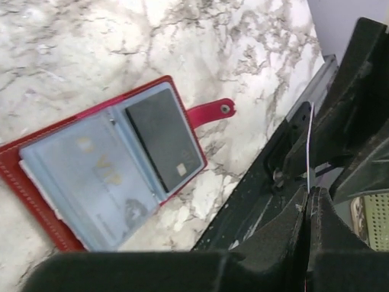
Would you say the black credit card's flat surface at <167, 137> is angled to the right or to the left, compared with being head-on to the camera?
Right
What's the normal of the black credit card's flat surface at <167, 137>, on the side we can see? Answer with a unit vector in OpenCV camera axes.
x=0.73, y=-0.05, z=-0.68
